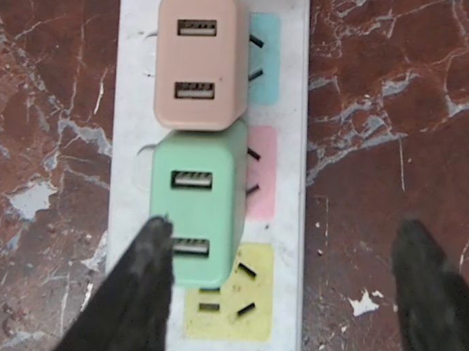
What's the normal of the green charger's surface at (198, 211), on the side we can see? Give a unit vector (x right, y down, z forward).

(-0.10, 0.30, -0.95)

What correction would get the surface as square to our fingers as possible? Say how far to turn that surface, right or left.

turn it right by 2 degrees

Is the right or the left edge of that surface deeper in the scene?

the left edge

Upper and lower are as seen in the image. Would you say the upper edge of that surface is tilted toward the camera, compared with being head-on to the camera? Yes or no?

yes

